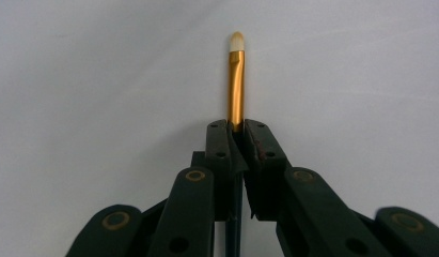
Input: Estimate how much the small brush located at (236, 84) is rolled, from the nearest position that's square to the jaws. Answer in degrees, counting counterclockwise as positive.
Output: 0
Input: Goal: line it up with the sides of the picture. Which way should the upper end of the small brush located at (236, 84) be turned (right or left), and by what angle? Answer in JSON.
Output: {"turn": "none", "degrees": 0}
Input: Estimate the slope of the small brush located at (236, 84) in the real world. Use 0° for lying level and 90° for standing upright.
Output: 1°
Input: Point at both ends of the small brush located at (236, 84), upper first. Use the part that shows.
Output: (236, 32) and (236, 132)
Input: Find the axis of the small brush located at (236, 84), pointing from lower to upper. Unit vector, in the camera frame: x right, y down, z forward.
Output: (0.00, -1.00, -0.06)
